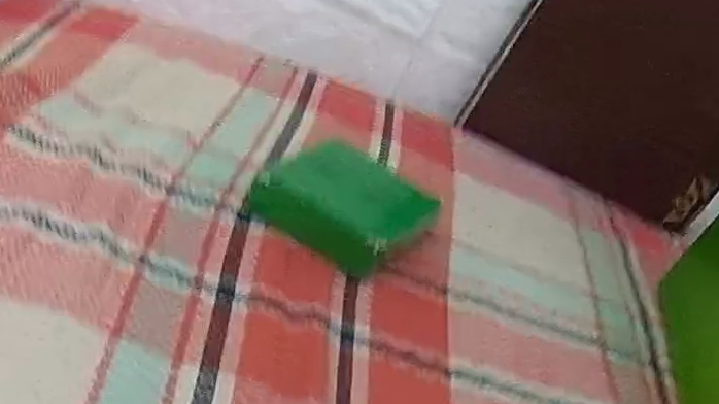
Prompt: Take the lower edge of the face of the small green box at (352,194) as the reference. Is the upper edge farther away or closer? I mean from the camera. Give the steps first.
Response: Normal (right, down, forward): x=0.38, y=-0.79, z=-0.48
Result: Farther away.

